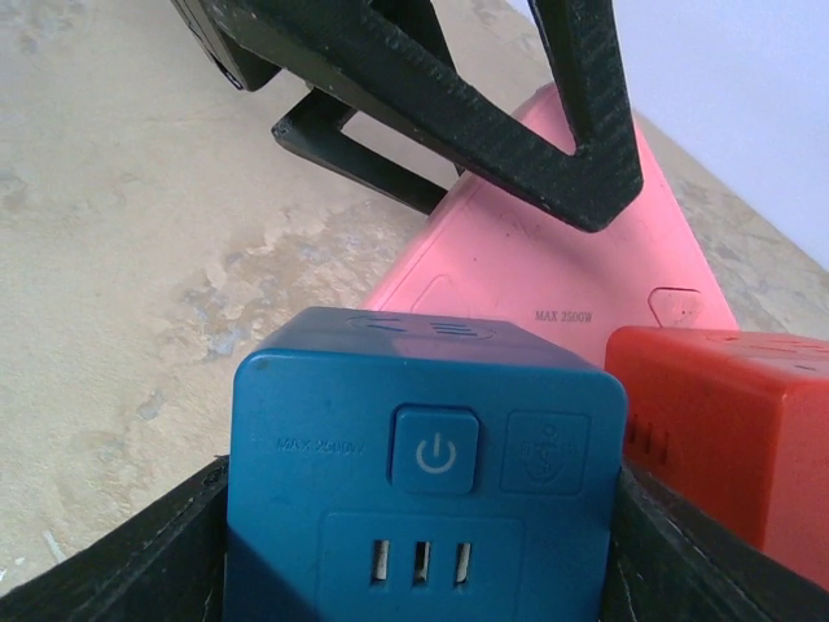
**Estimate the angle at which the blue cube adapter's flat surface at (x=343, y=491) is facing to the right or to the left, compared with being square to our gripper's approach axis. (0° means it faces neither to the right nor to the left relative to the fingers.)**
Right by 6°

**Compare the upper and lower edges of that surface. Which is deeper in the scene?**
Lower

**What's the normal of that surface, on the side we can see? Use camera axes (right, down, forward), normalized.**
[0.08, 0.08, -0.99]

